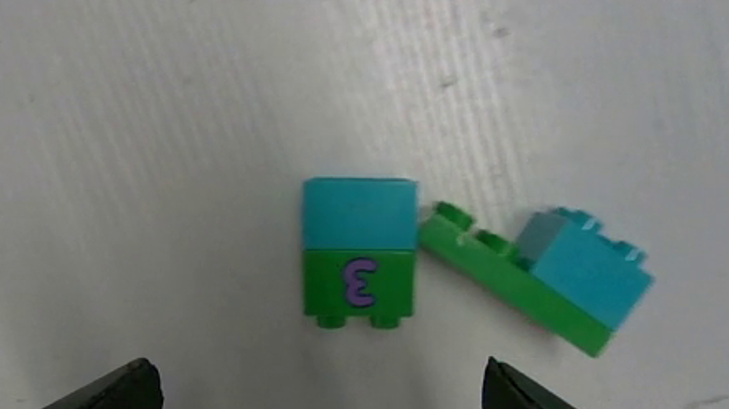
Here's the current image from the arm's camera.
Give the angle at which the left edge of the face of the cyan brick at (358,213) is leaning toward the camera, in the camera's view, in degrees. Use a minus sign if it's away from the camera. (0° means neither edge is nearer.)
1
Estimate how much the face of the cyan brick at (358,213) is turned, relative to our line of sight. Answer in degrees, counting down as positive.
1
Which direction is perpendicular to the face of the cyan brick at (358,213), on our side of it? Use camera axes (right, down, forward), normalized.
(0.03, 0.01, -1.00)
